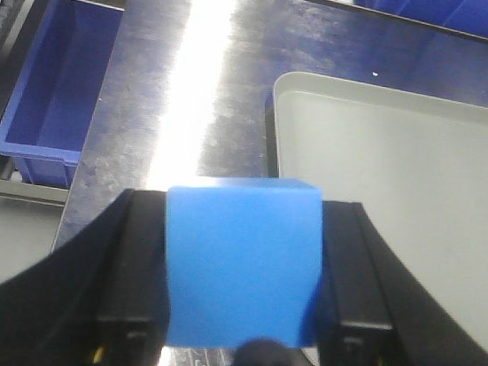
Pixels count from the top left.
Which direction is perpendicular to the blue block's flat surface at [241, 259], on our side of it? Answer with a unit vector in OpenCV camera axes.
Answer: x=0.04, y=0.14, z=-0.99
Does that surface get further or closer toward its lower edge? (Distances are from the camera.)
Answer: Further
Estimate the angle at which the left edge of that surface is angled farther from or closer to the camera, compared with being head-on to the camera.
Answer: Closer to the camera by 2°
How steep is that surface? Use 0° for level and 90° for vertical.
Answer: 43°
